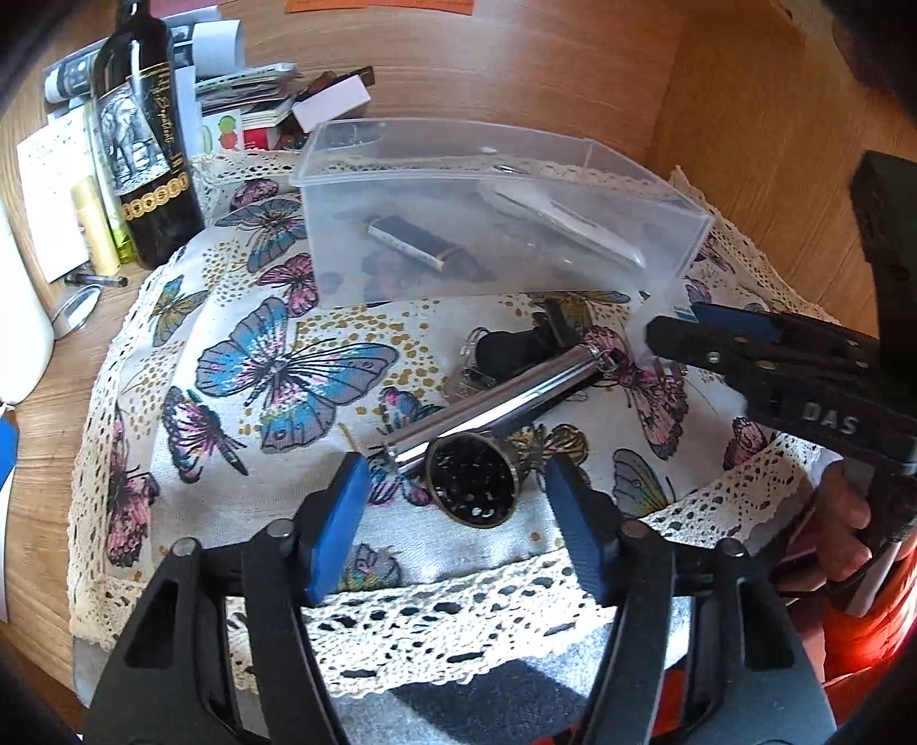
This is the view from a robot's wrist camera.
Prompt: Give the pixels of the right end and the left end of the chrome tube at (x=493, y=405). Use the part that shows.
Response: (x=600, y=355) and (x=384, y=451)

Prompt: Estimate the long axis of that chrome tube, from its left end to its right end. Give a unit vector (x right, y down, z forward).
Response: [0.88, -0.33, 0.35]

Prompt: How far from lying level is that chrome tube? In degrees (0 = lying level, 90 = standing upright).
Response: 4 degrees

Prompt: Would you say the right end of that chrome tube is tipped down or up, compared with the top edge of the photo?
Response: Up

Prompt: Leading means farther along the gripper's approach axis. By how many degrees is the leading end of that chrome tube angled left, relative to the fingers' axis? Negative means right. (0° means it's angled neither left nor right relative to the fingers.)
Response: -64

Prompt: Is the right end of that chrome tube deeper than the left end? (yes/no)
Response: Yes

